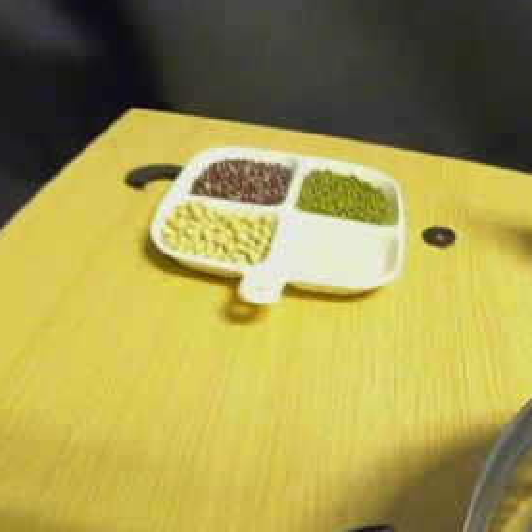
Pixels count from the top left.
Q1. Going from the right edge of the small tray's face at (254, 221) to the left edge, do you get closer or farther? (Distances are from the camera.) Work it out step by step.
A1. Normal (right, down, forward): [0.12, -0.78, -0.61]
Result: Closer

